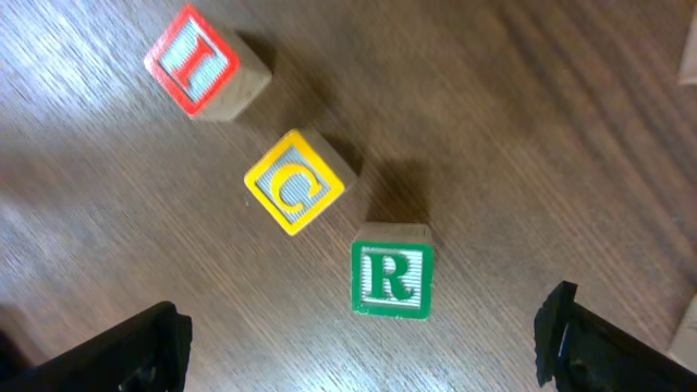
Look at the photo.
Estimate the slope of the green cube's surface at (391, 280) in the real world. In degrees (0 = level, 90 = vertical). 2°.
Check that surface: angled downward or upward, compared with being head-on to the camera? Down.
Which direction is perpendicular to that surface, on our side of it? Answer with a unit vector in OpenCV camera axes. [-0.21, 0.20, -0.96]
